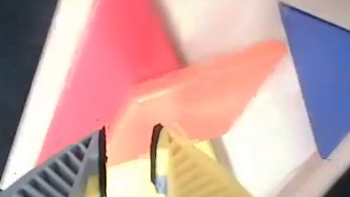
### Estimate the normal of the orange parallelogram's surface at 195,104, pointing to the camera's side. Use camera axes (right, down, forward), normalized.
[0.11, 0.65, -0.76]

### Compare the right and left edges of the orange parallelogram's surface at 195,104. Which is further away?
the right edge

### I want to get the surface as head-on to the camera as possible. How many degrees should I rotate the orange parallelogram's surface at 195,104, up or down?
turn it 42 degrees up

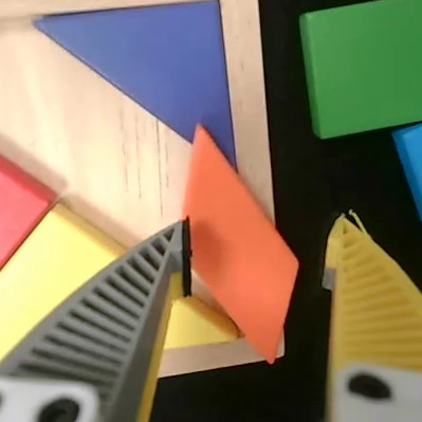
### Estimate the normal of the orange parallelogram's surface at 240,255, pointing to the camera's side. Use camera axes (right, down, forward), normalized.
[0.12, 0.29, -0.95]

